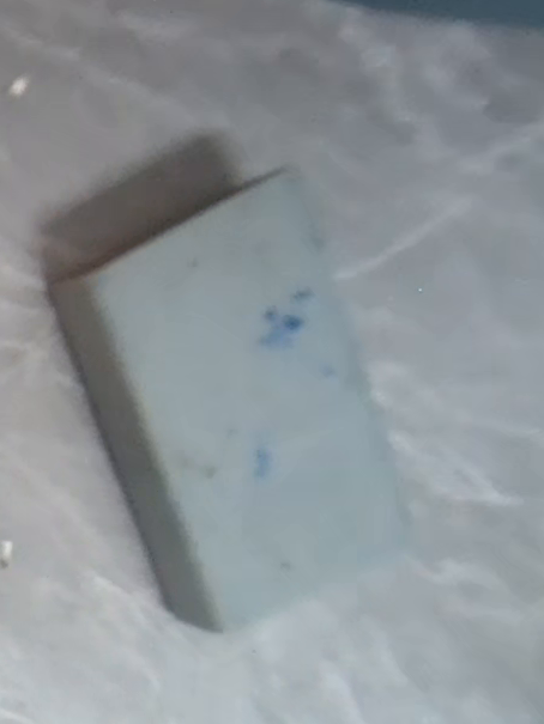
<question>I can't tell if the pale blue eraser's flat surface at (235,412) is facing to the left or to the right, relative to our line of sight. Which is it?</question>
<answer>To the right</answer>
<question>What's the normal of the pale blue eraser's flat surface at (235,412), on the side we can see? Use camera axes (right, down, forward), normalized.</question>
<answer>x=0.60, y=0.00, z=-0.80</answer>
